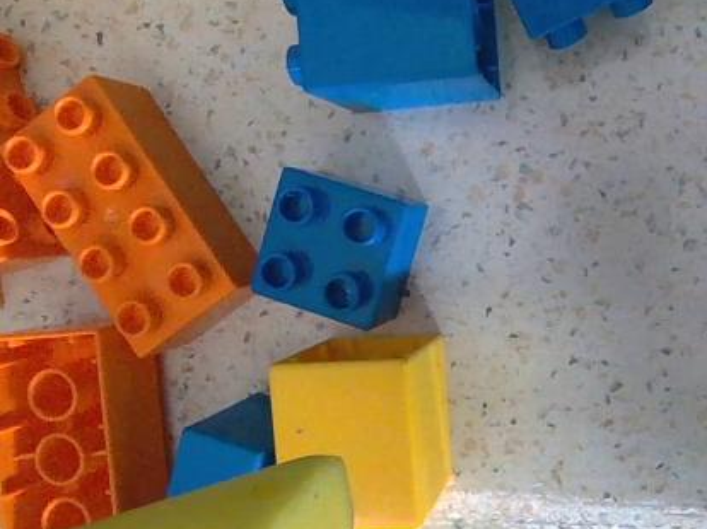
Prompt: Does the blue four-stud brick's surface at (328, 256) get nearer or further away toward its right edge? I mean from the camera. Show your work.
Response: Normal (right, down, forward): [-0.33, 0.03, -0.94]
Result: nearer

